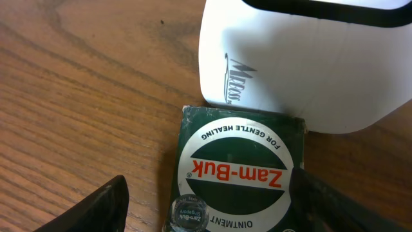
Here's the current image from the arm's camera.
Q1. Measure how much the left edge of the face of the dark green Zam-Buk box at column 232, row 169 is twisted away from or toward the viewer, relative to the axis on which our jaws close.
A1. 3° away from the viewer

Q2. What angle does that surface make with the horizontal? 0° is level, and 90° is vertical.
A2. 4°

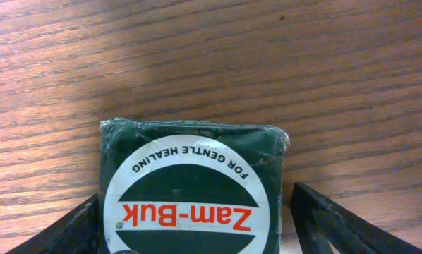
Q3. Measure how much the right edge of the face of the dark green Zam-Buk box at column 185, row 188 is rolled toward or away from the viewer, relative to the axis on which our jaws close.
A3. 2° toward the viewer

